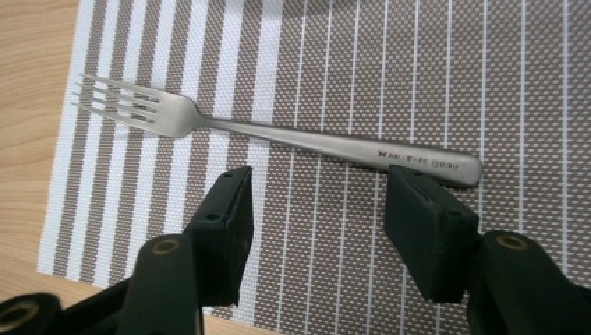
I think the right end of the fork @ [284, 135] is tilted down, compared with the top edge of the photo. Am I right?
Yes
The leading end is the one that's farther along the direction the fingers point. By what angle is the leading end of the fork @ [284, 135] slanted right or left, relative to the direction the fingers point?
67° left
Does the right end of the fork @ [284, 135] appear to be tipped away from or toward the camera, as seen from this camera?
Toward
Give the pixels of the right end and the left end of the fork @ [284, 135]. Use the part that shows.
[482, 171] and [74, 96]
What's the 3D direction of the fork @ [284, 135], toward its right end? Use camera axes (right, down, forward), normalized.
(0.92, 0.20, -0.34)
